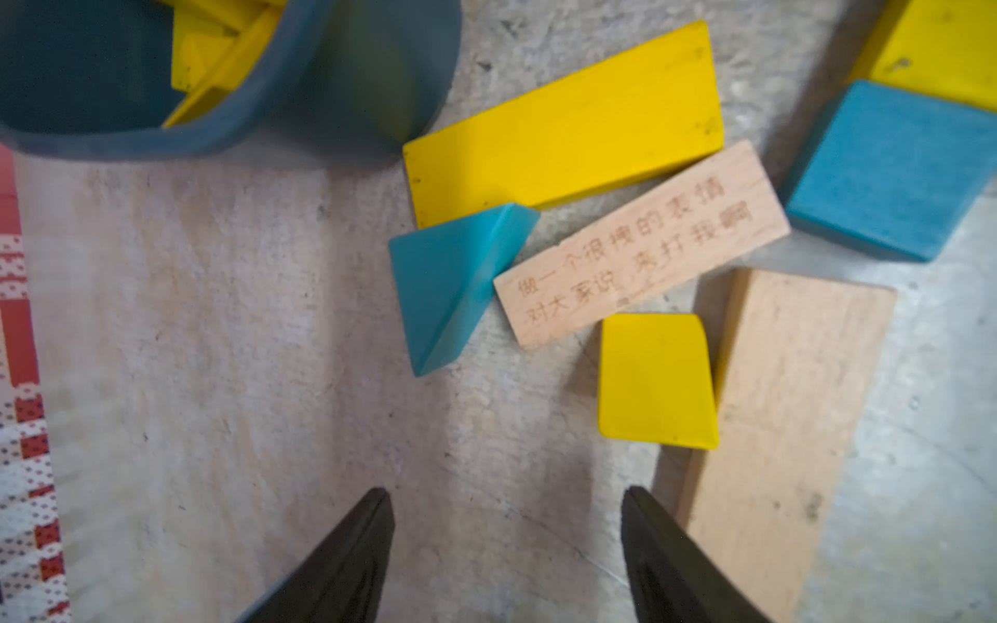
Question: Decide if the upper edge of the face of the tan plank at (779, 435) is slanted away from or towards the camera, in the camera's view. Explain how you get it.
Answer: Normal (right, down, forward): x=-0.34, y=0.13, z=-0.93
Result: Towards the camera.

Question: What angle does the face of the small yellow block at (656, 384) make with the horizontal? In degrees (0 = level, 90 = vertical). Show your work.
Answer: Normal (right, down, forward): x=-0.37, y=-0.30, z=-0.88
Up: x=-0.36, y=0.13, z=-0.92
Result: 25 deg.

